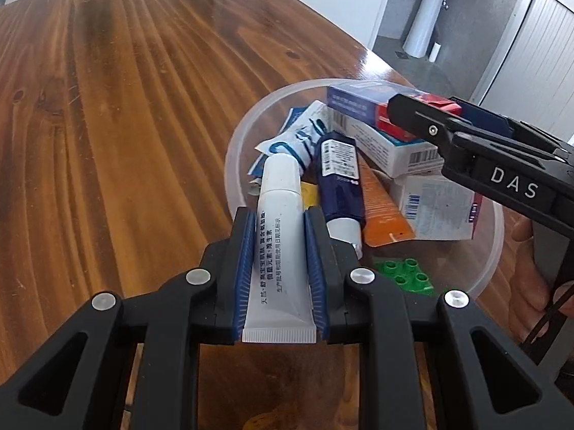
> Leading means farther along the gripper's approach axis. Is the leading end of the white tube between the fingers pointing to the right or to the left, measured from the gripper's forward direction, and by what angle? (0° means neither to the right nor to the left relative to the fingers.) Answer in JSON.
{"direction": "right", "degrees": 1}
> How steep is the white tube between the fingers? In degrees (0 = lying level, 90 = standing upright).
11°
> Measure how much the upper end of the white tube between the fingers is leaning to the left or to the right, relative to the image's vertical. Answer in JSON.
{"direction": "none", "degrees": 0}
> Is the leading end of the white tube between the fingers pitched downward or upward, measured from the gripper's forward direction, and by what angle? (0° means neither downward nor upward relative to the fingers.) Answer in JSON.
{"direction": "up", "degrees": 19}
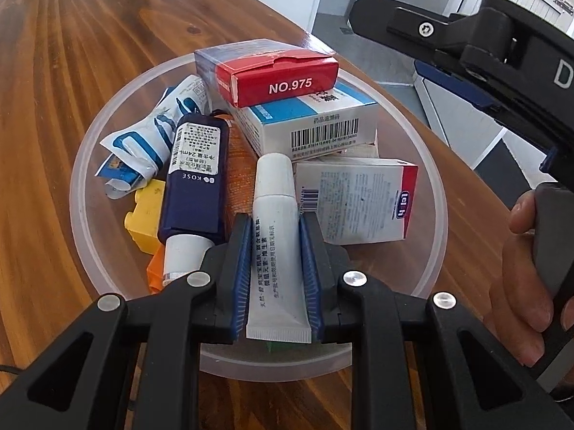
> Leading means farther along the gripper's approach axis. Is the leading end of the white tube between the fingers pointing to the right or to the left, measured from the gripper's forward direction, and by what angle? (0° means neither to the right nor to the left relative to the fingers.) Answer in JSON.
{"direction": "none", "degrees": 0}
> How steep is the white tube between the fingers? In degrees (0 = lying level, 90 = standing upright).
8°
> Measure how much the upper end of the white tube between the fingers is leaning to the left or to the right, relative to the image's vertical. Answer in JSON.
{"direction": "left", "degrees": 1}
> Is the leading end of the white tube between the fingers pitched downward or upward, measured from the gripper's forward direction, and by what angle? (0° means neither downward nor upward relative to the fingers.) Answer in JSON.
{"direction": "up", "degrees": 26}
